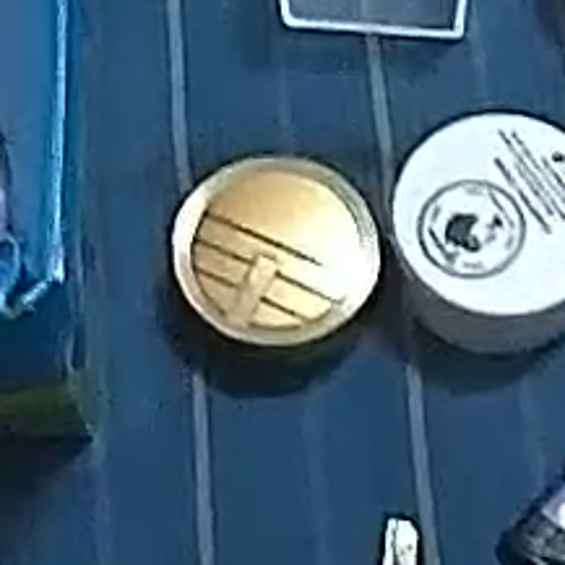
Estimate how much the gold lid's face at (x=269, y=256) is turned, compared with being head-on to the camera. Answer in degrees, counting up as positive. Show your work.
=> Normal (right, down, forward): x=-0.02, y=-0.32, z=-0.95
Result: 20
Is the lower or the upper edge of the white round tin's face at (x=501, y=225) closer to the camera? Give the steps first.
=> Normal (right, down, forward): x=-0.07, y=-0.36, z=-0.93
Result: the lower edge
